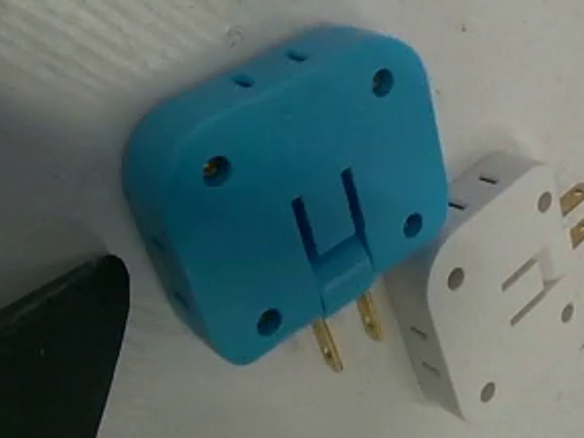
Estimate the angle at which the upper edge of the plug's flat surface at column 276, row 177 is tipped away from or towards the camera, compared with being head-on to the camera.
towards the camera by 15 degrees
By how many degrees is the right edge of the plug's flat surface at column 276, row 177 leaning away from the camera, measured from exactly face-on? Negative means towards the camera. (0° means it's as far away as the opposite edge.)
34
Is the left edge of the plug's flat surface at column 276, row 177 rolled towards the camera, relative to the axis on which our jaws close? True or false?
true
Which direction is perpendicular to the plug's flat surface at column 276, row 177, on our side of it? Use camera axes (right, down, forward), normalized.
(0.56, 0.26, -0.79)
